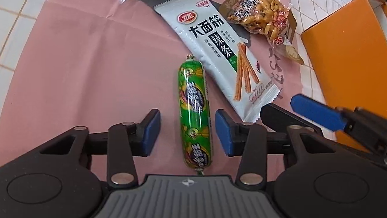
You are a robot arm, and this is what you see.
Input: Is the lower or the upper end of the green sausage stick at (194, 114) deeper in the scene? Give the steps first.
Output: Ends: upper (190, 56); lower (197, 171)
Axis, lower to upper (right, down, forward): [-0.06, -0.98, 0.18]
Result: upper
